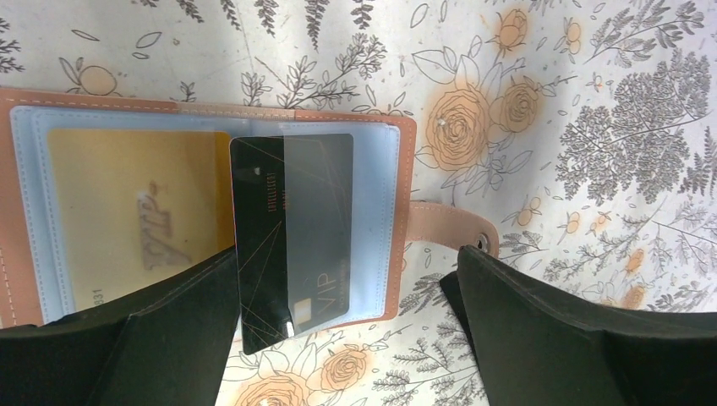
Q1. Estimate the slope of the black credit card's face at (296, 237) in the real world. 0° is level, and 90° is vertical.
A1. 21 degrees

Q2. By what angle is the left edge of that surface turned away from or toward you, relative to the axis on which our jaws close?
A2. toward by 44 degrees

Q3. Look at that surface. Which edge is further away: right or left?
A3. right

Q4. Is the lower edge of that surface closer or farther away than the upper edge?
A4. farther away

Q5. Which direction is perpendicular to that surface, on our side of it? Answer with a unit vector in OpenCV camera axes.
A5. (0.69, 0.26, -0.68)

